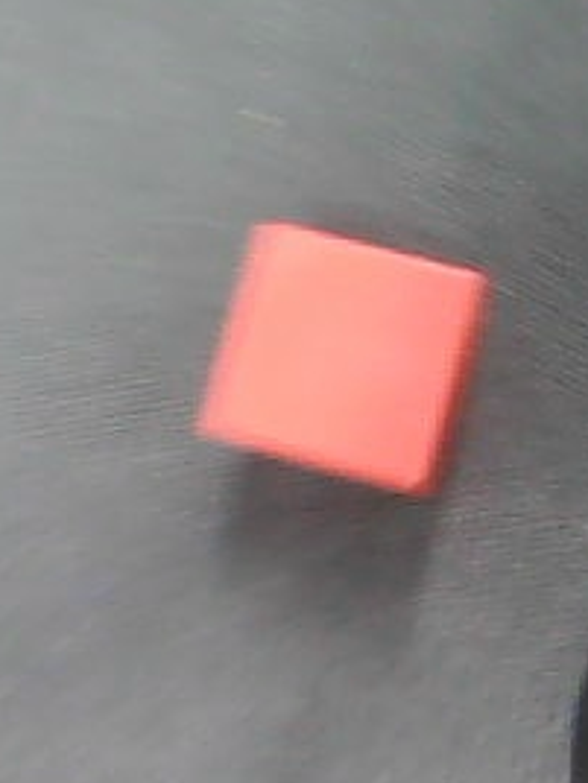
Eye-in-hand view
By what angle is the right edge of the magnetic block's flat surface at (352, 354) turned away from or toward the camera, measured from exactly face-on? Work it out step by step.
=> Normal (right, down, forward): x=-0.09, y=-0.14, z=-0.99
Result: toward by 3 degrees
